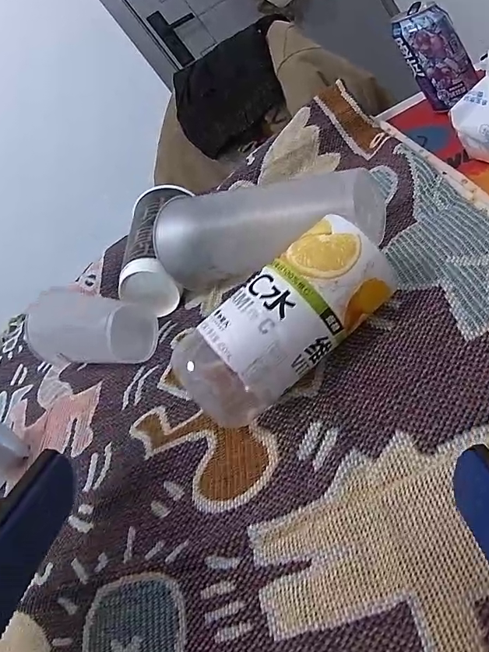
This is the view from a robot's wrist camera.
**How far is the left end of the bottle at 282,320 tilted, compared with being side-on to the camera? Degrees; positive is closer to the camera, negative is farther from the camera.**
4

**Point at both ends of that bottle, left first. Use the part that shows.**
196,402 and 368,236

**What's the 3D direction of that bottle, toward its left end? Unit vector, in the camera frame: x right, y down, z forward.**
[-0.72, 0.69, 0.00]

